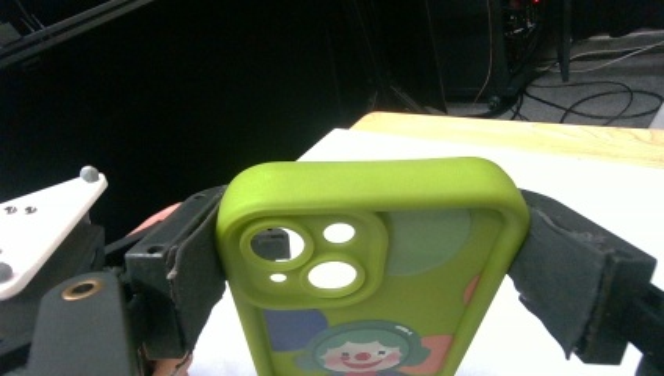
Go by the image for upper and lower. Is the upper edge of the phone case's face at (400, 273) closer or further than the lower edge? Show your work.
Normal (right, down, forward): [0.04, 0.57, -0.82]
Result: closer

